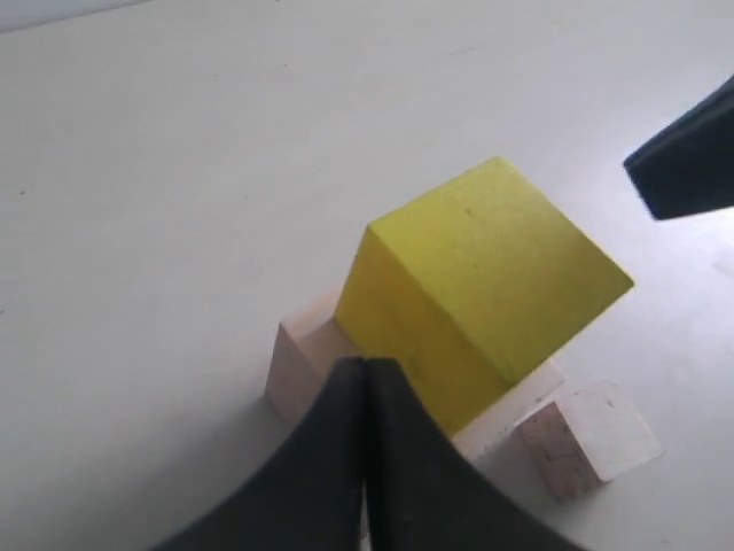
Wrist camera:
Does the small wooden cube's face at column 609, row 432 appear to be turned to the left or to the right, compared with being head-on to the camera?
Right.
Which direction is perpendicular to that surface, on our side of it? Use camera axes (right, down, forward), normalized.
x=0.21, y=-0.54, z=-0.81
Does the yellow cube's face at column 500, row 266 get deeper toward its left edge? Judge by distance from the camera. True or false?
False.
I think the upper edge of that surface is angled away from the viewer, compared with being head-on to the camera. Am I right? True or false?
True.
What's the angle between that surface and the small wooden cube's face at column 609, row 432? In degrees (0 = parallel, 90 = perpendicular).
3°.
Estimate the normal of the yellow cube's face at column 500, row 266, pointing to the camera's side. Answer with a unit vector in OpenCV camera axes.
x=0.19, y=-0.50, z=-0.84
